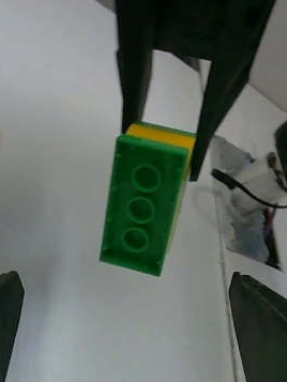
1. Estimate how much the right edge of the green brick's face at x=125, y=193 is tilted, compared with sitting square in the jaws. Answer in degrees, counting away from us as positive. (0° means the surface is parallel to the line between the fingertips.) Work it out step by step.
Normal (right, down, forward): (-0.20, 0.34, -0.92)
Line between the fingertips: (1.00, -0.01, 0.00)
Result: -12
